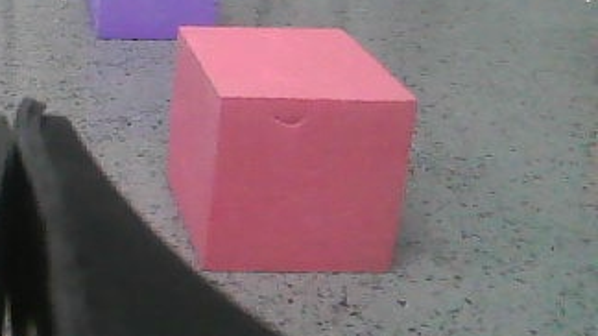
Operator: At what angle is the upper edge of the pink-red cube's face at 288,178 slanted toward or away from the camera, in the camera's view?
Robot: 30° toward
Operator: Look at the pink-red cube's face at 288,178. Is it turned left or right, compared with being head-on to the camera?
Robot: Right
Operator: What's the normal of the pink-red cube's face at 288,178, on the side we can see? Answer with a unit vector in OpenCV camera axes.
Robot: x=0.28, y=0.48, z=-0.83
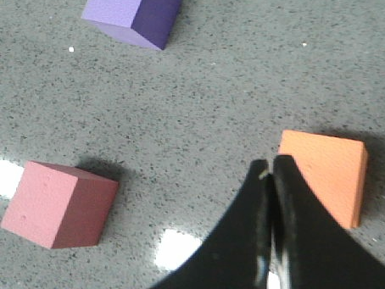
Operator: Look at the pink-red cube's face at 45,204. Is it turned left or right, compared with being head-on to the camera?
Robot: Left
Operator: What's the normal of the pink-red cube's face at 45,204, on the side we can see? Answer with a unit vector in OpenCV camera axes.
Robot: x=-0.49, y=-0.16, z=-0.86
